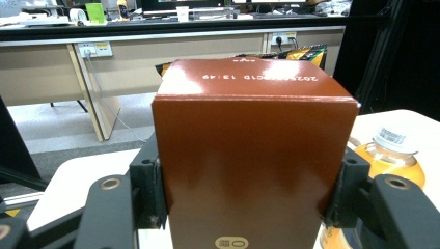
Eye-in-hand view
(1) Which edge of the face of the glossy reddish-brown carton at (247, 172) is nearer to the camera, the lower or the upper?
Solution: upper
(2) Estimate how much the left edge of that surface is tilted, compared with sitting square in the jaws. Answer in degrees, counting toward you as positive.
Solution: 1
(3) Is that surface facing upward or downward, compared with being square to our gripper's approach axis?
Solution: down
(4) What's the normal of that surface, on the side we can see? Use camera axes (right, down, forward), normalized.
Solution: (0.01, 0.46, -0.89)
